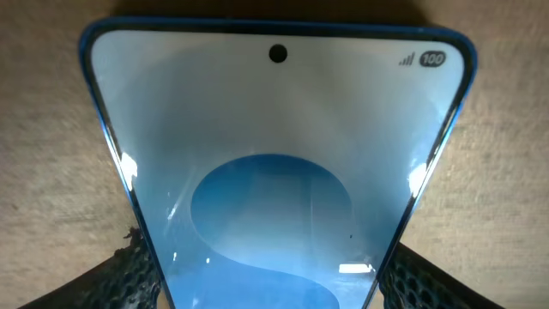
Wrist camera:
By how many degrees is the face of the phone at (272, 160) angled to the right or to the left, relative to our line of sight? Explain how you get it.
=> Normal (right, down, forward): (0.00, 0.54, -0.84)
Result: to the left by 1°
